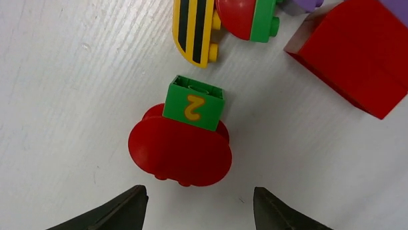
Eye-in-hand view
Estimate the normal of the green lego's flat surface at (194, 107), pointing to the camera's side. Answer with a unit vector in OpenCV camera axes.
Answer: (-0.03, 0.27, -0.96)
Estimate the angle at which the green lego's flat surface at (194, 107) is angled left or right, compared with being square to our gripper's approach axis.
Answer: 0 deg
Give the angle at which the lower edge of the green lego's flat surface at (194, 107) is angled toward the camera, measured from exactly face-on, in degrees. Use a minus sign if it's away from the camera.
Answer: -14
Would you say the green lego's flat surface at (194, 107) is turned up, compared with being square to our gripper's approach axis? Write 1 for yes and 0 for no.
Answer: 1
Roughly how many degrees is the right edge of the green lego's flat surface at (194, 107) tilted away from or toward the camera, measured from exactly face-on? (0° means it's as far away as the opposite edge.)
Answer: 4 deg toward
